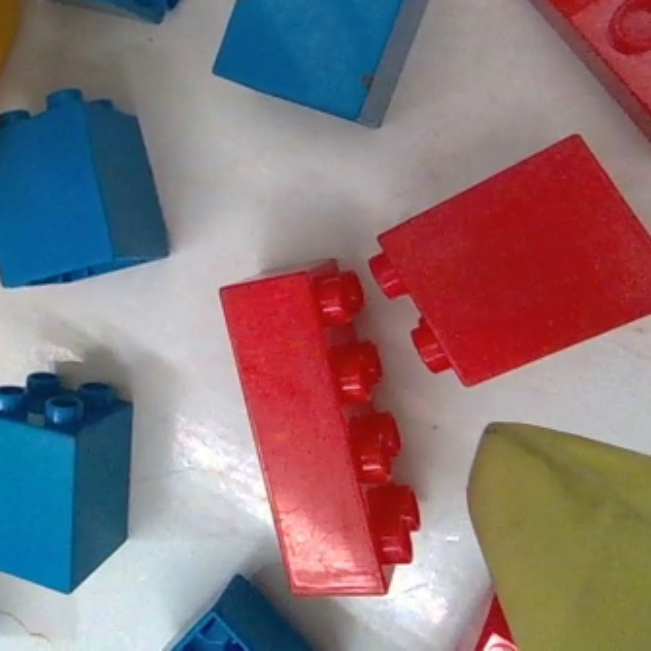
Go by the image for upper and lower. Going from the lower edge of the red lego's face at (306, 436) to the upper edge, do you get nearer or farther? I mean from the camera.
nearer
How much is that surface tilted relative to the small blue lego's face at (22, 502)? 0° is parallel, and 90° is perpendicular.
1°
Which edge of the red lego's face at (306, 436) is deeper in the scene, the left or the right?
left
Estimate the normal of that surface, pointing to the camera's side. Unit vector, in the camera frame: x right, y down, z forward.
[-0.20, 0.17, -0.97]
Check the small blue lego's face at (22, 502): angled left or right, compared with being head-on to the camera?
left
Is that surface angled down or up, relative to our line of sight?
down
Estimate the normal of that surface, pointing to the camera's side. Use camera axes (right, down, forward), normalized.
[-0.18, 0.17, -0.97]
